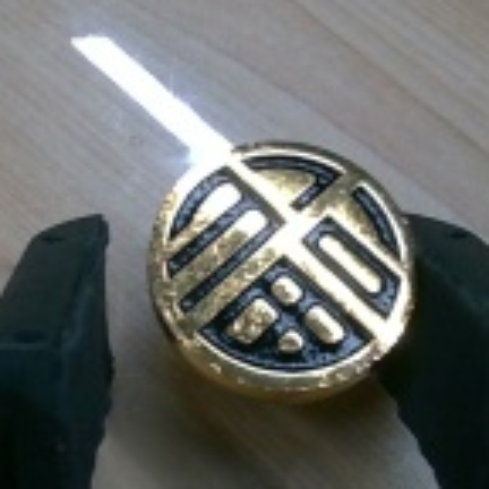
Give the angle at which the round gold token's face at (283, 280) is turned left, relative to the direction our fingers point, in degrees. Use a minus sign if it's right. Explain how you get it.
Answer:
Normal (right, down, forward): (0.03, -0.26, -0.97)
Fingers: (-0.08, -0.34, 0.94)
Result: 4
